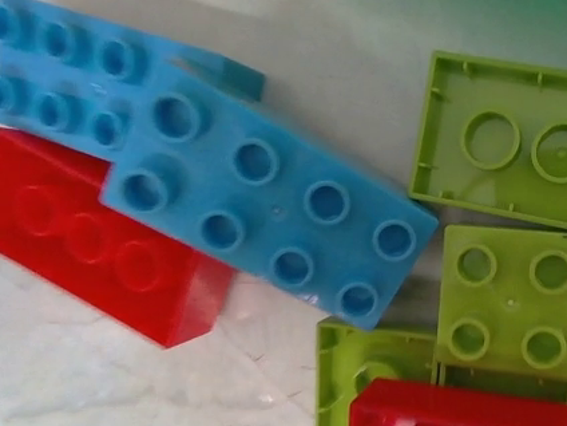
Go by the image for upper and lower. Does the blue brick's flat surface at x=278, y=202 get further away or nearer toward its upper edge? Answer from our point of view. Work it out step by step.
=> Normal (right, down, forward): [-0.14, 0.22, -0.96]
Result: nearer
